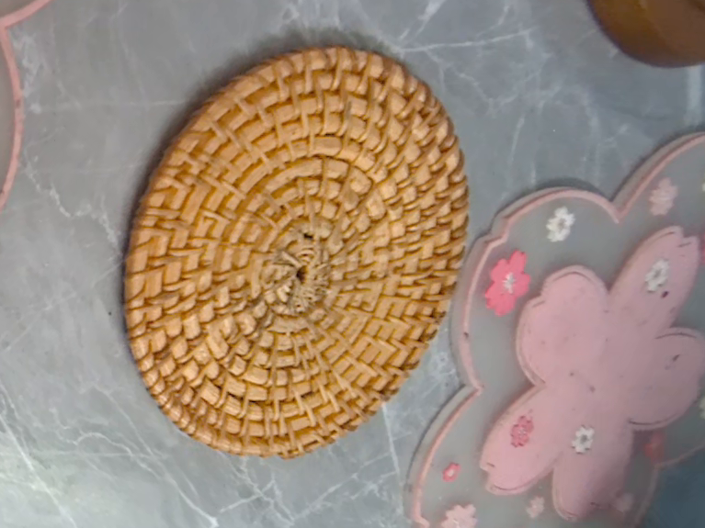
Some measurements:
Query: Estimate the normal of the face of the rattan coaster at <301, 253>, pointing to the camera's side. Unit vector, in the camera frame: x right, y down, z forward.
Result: [0.71, 0.18, -0.68]
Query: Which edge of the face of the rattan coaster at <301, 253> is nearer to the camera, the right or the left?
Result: left
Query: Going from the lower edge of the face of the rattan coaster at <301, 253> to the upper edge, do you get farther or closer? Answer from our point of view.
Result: closer
